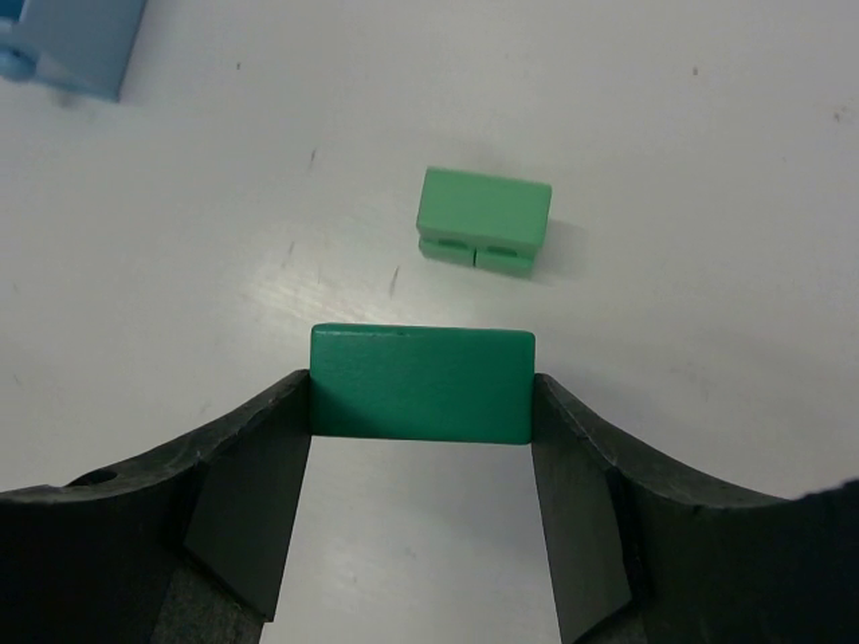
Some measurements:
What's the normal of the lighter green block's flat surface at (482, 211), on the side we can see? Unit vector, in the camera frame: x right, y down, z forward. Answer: (-0.09, -0.02, -1.00)
